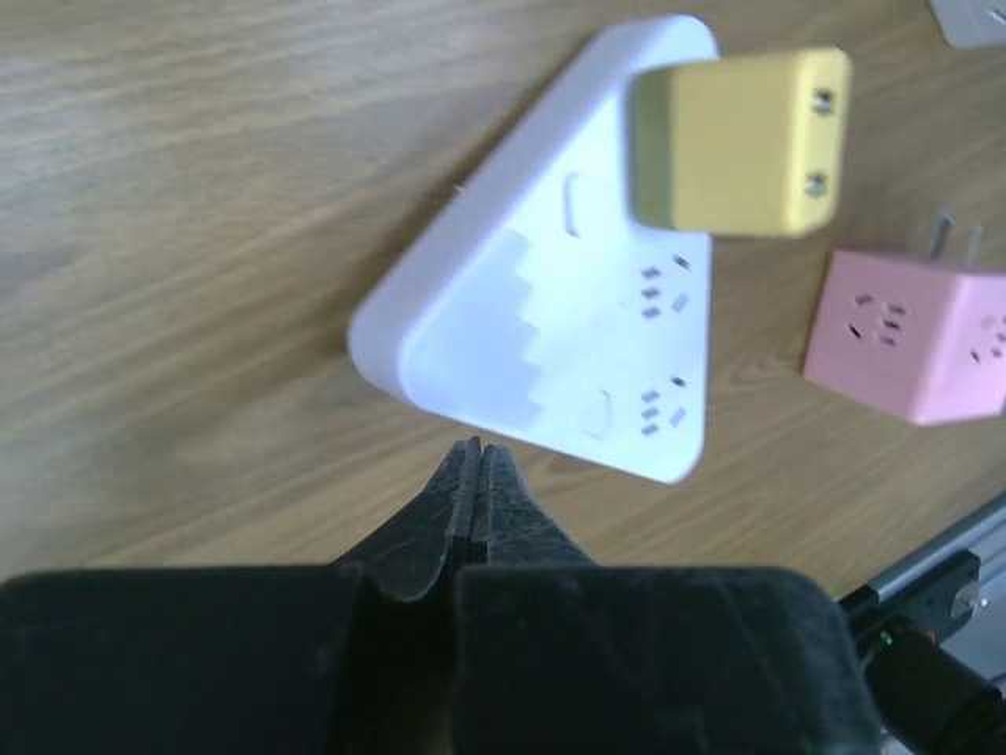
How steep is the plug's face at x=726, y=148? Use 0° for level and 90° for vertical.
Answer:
70 degrees.
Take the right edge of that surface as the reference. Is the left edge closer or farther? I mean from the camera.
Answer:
Farther.
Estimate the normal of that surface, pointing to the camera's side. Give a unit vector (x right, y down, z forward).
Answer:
[-0.72, 0.35, -0.60]
